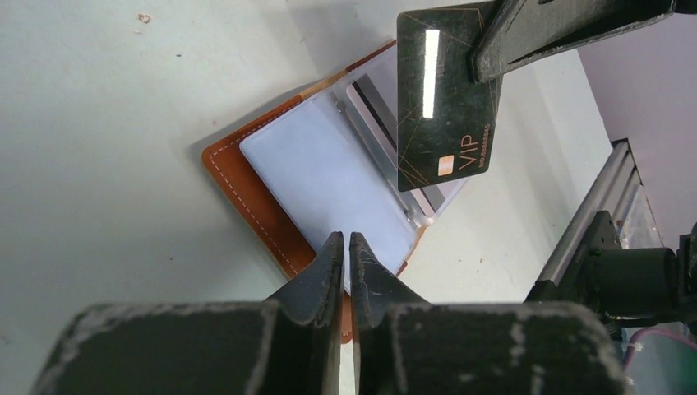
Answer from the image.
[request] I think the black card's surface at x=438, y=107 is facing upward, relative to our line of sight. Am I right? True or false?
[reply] False.
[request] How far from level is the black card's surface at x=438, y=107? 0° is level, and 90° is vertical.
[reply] 44°.
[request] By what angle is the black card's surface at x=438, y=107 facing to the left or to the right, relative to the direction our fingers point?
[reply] Right by 17°.
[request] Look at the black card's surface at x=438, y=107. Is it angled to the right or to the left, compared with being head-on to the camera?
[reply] Right.
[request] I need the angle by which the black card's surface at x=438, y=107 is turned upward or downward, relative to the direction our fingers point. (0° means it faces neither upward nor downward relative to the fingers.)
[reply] Up by 19°.
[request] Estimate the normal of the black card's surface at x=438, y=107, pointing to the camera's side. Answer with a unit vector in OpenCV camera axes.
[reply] (0.27, 0.50, -0.82)
